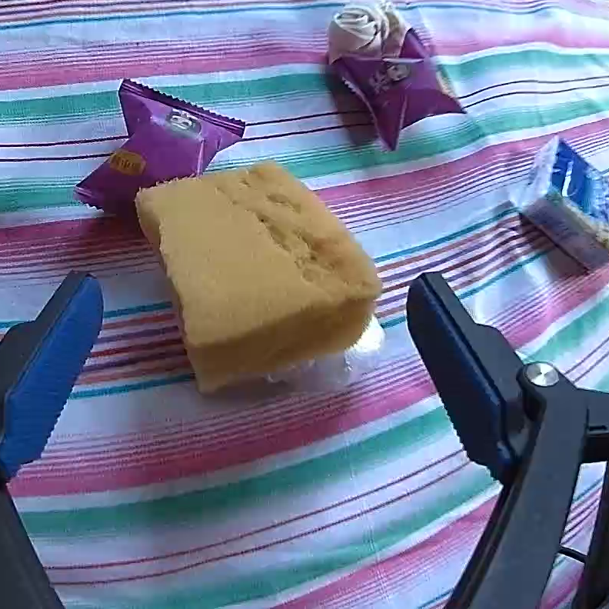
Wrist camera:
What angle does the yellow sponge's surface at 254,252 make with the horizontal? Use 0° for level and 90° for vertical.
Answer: 29°.
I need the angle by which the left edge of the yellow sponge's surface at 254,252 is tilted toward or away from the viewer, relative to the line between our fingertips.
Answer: 6° toward the viewer.
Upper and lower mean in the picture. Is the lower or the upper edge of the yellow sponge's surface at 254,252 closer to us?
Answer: The lower edge.
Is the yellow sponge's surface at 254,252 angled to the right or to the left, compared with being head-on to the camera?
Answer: To the right.
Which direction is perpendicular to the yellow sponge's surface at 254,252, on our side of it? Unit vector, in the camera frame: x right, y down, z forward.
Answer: [0.18, -0.60, -0.78]
